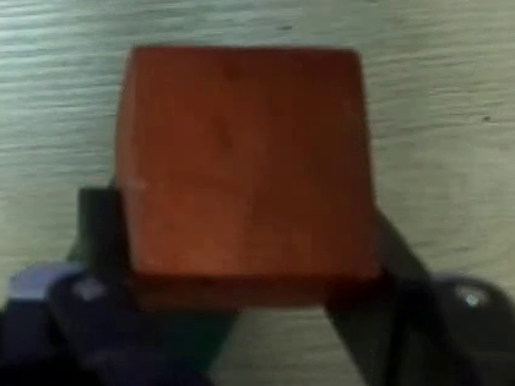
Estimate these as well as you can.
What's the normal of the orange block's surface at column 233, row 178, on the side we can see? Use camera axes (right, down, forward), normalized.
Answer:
(0.25, -0.33, -0.91)
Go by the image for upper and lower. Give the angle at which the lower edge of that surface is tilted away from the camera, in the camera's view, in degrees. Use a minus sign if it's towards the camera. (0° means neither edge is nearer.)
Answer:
-21
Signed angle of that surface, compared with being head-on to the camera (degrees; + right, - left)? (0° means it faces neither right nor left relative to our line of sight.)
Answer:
14
